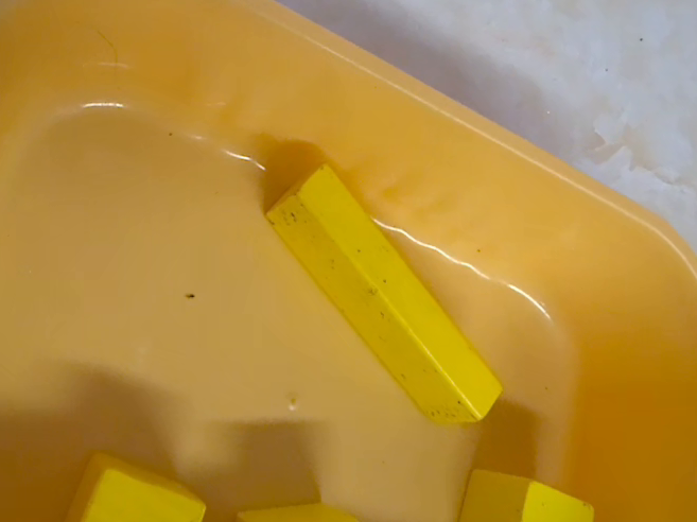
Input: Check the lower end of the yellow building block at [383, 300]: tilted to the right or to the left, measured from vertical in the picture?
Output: Right.
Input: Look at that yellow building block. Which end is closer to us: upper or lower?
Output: Upper.
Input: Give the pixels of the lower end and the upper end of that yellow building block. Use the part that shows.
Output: [477, 421] and [294, 186]
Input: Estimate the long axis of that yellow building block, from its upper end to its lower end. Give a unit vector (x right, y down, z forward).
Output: [0.63, 0.76, 0.19]
